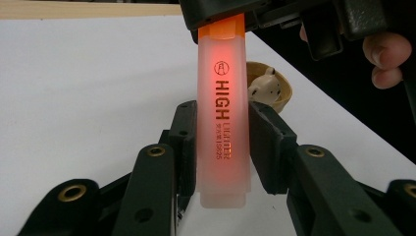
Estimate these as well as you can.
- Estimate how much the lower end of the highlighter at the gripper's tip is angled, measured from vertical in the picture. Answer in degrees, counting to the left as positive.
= -1
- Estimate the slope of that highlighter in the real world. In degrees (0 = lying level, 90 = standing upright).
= 34°
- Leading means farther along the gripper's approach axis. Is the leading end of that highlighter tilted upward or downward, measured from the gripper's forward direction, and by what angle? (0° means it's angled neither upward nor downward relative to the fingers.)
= 66° upward
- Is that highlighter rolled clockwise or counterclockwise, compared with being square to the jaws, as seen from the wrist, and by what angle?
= 1° counterclockwise
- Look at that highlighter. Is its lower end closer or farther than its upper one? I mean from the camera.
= closer
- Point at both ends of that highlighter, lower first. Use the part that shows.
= (224, 208) and (222, 15)
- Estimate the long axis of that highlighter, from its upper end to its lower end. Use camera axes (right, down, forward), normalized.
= x=0.01, y=1.00, z=-0.09
